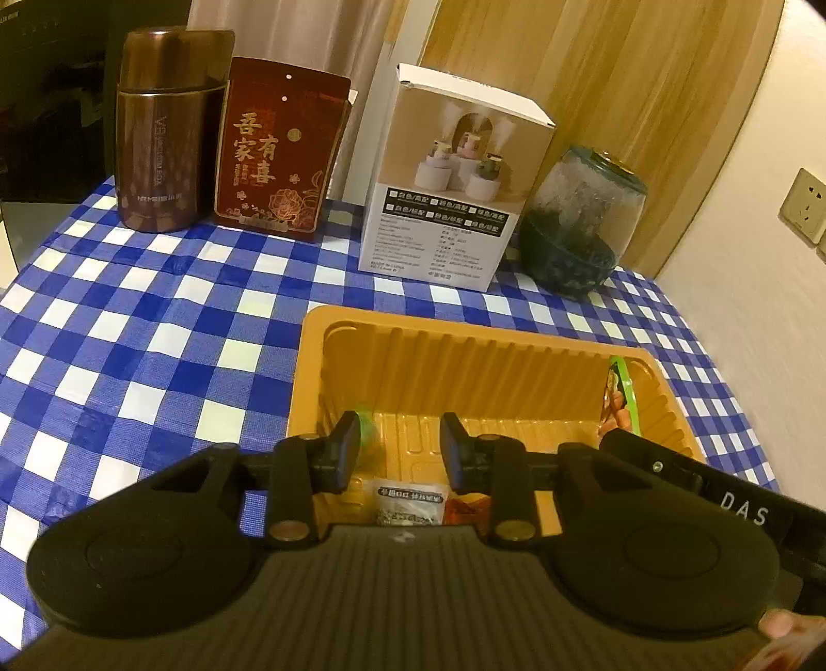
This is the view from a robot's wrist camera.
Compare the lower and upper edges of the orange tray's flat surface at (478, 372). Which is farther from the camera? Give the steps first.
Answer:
Normal (right, down, forward): [0.15, 0.50, -0.85]
Result: lower
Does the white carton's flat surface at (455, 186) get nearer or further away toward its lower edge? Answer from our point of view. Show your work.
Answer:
Normal (right, down, forward): [0.05, 0.71, -0.70]
Result: further away
